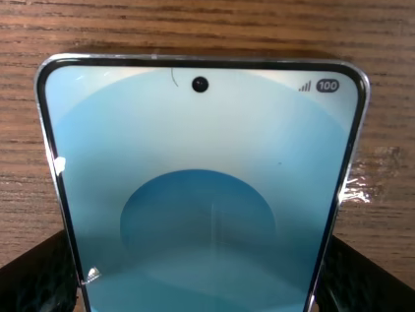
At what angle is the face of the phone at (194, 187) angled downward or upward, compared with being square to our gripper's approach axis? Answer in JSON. {"direction": "down", "degrees": 2}
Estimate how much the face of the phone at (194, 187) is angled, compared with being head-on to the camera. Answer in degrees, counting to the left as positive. 2
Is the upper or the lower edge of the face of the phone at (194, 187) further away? Lower
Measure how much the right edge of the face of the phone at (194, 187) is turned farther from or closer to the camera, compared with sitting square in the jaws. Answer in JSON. {"direction": "closer", "degrees": 1}
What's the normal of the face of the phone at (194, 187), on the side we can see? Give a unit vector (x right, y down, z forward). [0.01, 0.53, -0.85]
